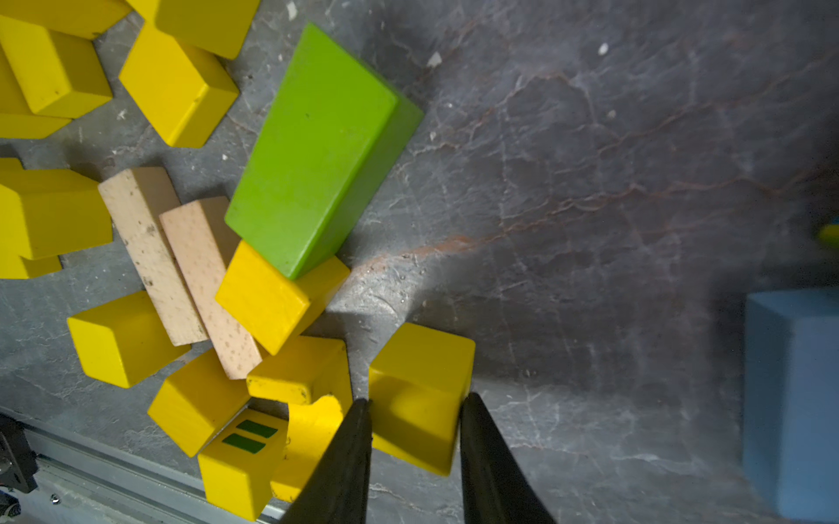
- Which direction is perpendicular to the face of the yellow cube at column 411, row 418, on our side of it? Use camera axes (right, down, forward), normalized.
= (-0.28, 0.16, -0.95)
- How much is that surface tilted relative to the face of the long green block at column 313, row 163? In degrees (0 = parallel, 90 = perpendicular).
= 8 degrees
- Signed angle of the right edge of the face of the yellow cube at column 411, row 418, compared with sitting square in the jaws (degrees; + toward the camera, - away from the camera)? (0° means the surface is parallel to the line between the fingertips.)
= 17
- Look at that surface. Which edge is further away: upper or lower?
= The lower edge
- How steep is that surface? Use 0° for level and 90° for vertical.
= 9 degrees
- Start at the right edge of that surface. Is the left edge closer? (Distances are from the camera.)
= No
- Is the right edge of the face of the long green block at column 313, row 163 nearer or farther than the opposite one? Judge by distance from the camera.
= Nearer
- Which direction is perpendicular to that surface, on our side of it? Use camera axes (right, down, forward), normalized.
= (-0.25, 0.30, -0.92)
